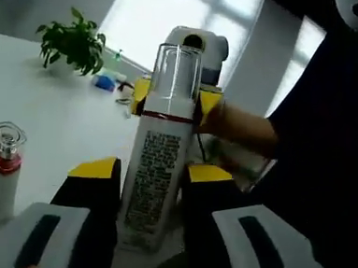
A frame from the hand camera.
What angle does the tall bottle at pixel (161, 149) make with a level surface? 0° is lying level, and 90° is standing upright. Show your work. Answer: Ends: upper (182, 46); lower (134, 249)
Axis, lower to upper (right, down, forward): (0.20, -0.98, 0.08)
Up: (0.49, -0.83, -0.26)
Result: 63°.
